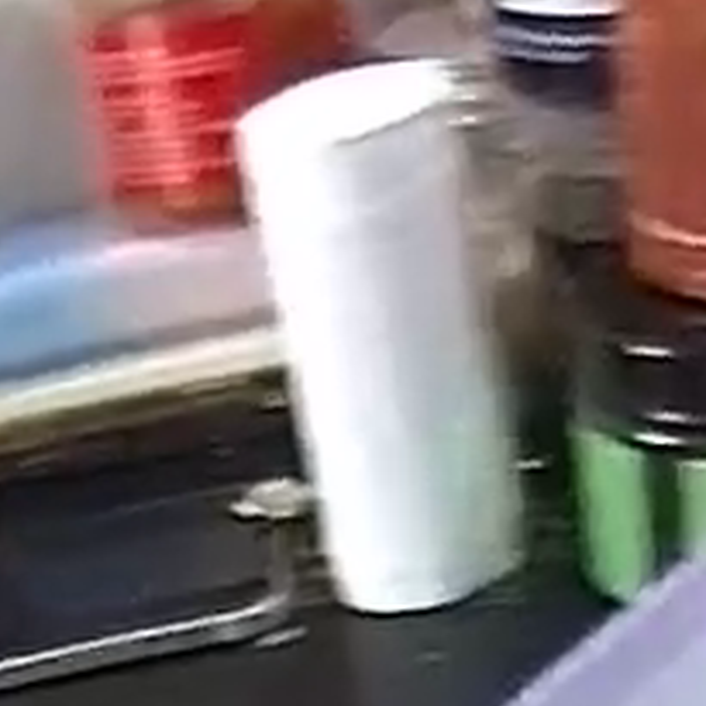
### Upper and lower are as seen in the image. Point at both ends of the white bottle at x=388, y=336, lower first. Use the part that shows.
x=437, y=607 and x=336, y=69

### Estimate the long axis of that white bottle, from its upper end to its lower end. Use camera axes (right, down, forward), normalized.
[0.16, 0.89, 0.43]

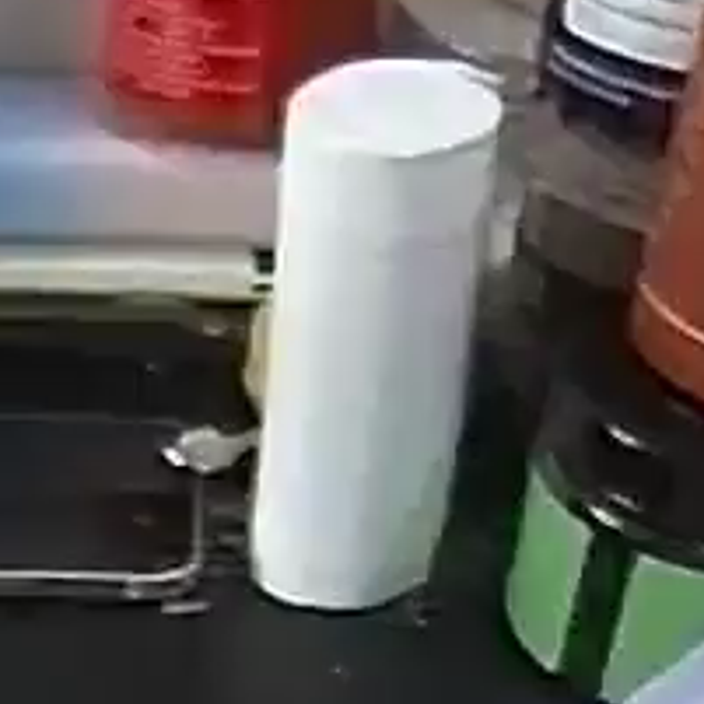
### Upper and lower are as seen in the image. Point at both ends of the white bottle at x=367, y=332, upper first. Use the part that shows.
x=392, y=55 and x=340, y=612

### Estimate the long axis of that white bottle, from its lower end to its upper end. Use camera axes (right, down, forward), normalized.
[0.08, -0.84, -0.53]

